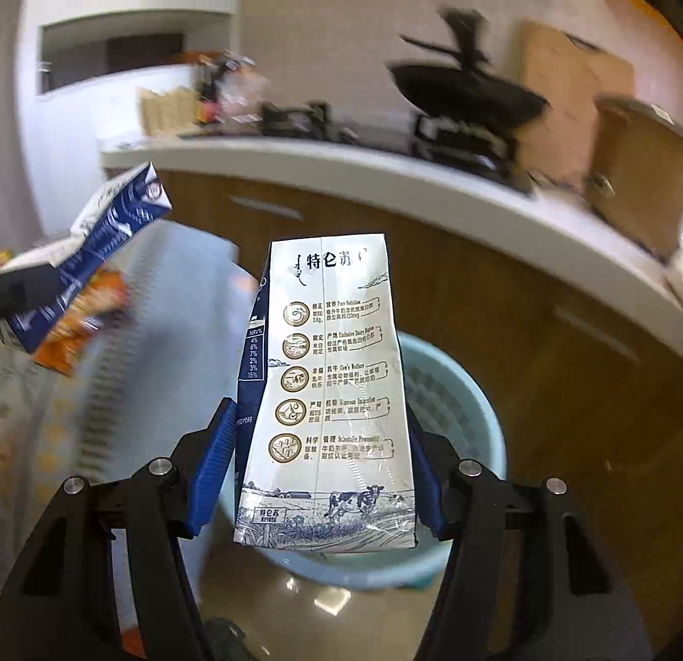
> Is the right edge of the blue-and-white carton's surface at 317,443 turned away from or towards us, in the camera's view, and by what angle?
9 degrees towards.
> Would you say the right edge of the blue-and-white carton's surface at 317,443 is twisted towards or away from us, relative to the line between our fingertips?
Towards.
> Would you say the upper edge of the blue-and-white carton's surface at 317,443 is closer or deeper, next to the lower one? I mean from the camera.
Deeper.
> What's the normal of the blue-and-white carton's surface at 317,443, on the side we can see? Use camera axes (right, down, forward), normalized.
(-0.09, -0.62, -0.78)
